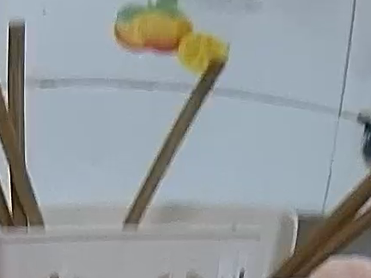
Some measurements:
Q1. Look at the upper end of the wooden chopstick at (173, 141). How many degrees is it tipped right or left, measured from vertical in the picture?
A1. right by 28 deg

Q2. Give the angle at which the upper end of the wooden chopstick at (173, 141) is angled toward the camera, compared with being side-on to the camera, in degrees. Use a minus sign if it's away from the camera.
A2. 3

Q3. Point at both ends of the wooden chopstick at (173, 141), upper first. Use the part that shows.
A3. (219, 59) and (129, 226)

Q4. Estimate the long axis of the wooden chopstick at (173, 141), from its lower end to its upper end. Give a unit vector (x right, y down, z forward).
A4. [0.45, -0.89, -0.04]

